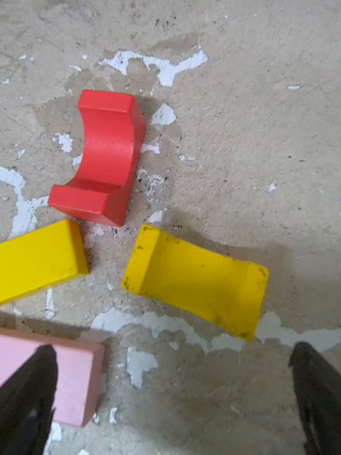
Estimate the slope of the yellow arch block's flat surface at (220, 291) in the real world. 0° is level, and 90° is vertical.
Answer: 11°.
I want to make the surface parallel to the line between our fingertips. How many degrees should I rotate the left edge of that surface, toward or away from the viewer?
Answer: Turn it 17° toward the viewer.
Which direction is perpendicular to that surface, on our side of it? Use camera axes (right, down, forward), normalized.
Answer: [-0.29, -0.27, -0.92]
